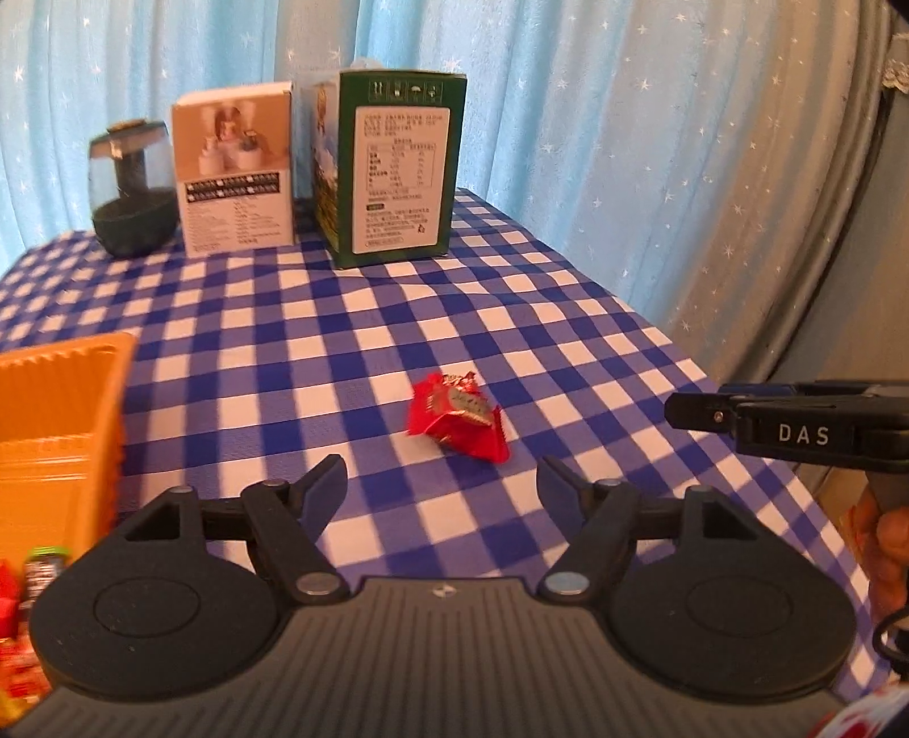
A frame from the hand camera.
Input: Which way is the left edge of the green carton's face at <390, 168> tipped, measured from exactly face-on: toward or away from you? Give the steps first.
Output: Normal (right, down, forward): (0.43, 0.62, -0.65)
Result: toward
